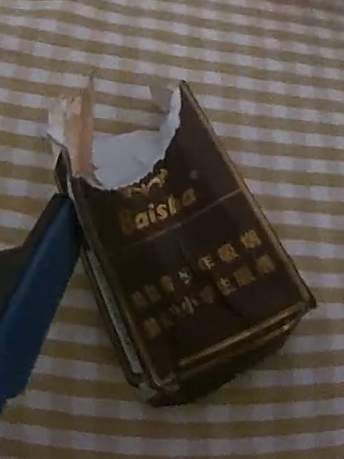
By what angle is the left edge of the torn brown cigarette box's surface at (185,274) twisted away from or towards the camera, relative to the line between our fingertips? 5° towards the camera
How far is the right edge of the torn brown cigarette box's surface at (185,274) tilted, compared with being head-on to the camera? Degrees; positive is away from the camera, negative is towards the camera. 2
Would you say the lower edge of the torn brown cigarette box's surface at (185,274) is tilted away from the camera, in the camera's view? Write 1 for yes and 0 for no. 0
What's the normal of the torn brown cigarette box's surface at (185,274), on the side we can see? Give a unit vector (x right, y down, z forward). x=0.02, y=-0.33, z=-0.94
